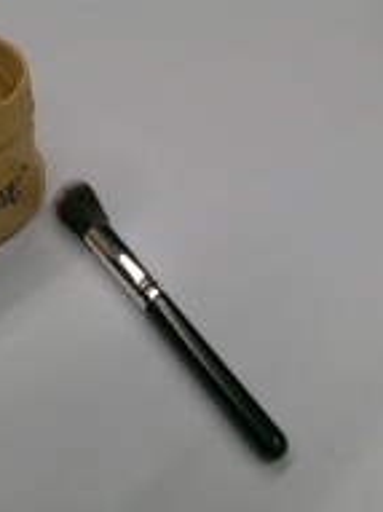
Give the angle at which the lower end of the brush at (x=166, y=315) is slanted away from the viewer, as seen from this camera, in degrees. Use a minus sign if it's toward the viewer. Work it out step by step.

Ends: lower (x=283, y=456); upper (x=61, y=190)
Axis, upper to lower (right, down, forward): x=0.62, y=0.65, z=-0.44
Result: -25

